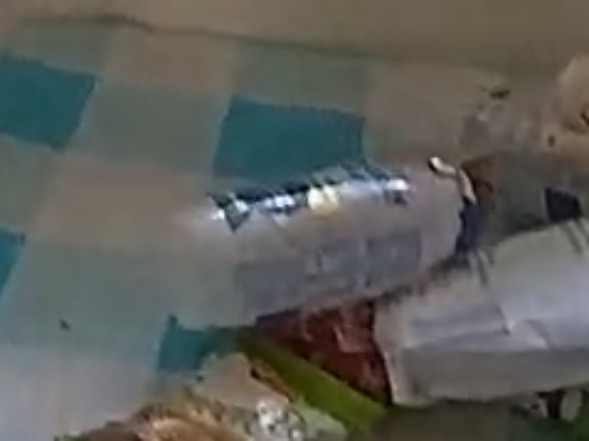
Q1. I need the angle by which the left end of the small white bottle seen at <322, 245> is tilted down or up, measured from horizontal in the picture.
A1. 13 deg down

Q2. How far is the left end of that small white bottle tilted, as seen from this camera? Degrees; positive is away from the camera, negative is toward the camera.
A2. -21

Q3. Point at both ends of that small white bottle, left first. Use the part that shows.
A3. <171, 278> and <473, 207>

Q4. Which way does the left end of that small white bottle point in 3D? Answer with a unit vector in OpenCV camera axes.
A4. (-0.92, 0.20, -0.34)

